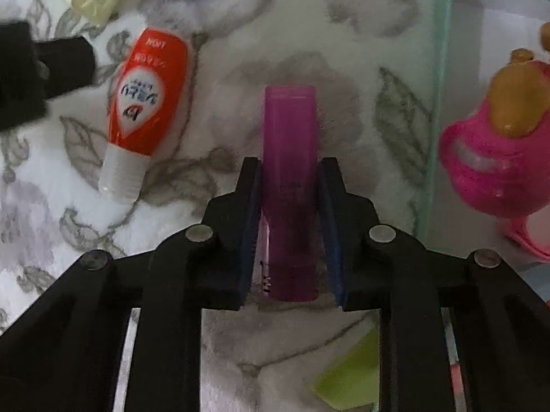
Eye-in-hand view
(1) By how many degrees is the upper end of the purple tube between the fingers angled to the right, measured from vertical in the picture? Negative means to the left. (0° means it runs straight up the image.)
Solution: 1
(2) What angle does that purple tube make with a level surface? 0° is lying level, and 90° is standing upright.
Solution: 2 deg
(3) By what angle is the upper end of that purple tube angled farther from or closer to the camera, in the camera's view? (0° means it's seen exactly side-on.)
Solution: Closer to the camera by 4 deg
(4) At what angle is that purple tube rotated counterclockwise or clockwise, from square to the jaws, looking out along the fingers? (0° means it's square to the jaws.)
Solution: Clockwise by 1 deg
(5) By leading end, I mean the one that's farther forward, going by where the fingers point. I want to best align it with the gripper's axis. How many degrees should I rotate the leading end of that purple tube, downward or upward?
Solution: Turn it downward by 59 deg
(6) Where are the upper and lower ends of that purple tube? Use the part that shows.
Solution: column 291, row 86 and column 287, row 302
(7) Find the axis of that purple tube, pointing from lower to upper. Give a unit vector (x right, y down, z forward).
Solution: [0.02, -1.00, -0.09]
